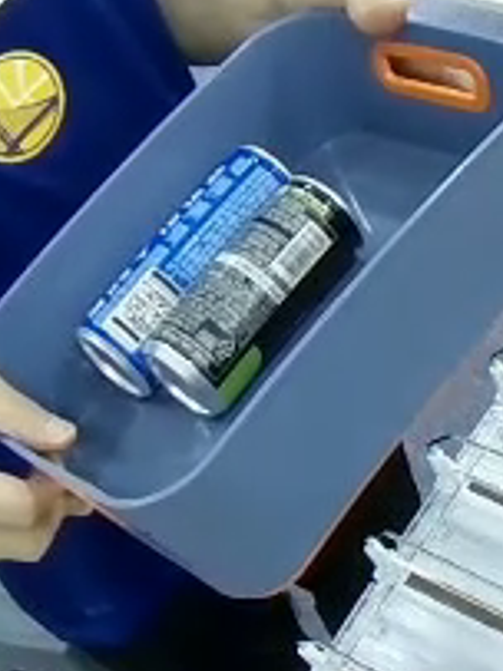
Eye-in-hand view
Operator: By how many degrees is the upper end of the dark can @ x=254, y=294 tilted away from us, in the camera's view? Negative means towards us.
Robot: 18
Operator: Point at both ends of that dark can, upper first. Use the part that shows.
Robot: x=338, y=198 and x=173, y=394
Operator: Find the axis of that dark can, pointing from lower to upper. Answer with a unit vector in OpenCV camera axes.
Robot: x=0.62, y=-0.73, z=0.28
